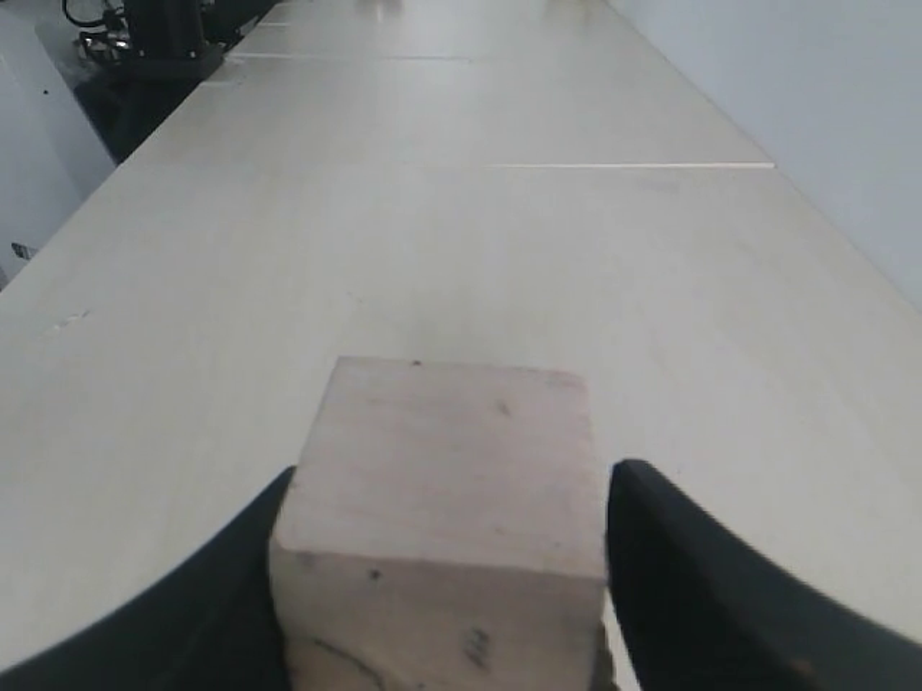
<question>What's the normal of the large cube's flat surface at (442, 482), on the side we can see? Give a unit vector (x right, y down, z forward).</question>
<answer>[0.00, -0.78, -0.62]</answer>
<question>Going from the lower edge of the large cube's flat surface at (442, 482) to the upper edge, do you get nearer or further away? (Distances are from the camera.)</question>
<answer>Further away</answer>
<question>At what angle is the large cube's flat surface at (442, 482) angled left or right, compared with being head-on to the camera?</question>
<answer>1° left</answer>
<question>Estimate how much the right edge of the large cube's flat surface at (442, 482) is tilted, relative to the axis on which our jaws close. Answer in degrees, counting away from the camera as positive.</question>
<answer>-2</answer>
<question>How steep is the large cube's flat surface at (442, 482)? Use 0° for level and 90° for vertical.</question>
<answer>1°</answer>
